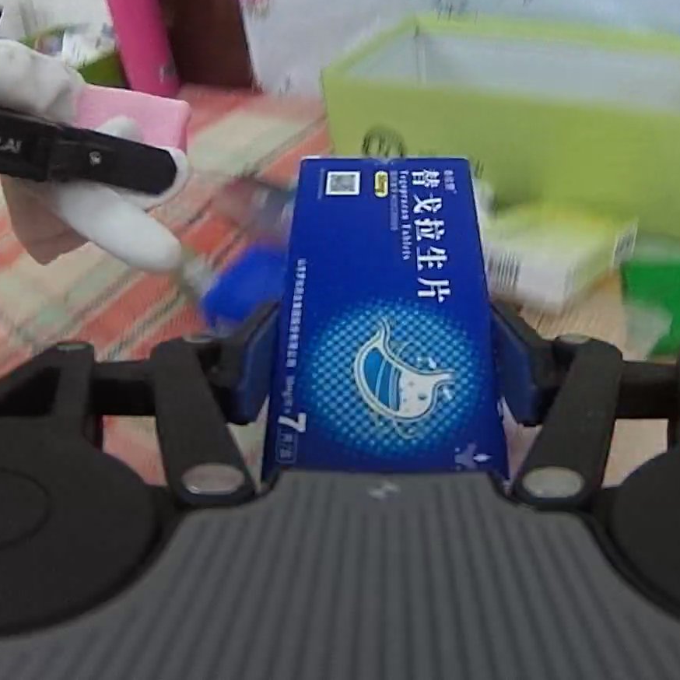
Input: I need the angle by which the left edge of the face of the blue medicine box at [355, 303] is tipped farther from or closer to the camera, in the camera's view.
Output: Farther by 5°.
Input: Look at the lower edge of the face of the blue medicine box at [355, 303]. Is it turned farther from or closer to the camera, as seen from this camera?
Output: Closer.
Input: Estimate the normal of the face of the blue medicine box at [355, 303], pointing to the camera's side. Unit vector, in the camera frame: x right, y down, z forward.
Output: [-0.09, -0.54, -0.84]
